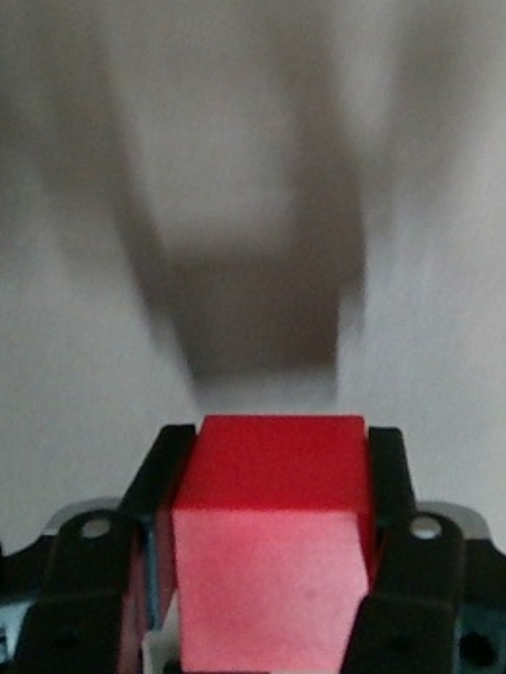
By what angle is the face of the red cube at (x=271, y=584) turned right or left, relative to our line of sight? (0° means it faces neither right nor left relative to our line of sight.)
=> 9° left
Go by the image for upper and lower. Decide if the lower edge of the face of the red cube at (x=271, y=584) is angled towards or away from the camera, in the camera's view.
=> away from the camera
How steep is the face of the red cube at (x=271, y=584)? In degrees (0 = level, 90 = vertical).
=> 22°
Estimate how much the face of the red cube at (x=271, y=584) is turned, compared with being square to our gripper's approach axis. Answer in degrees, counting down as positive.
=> 3
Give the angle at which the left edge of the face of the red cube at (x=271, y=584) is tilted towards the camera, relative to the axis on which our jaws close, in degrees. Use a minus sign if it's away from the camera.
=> -4
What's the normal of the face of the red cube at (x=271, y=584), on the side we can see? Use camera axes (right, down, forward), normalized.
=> (-0.17, 0.29, -0.94)
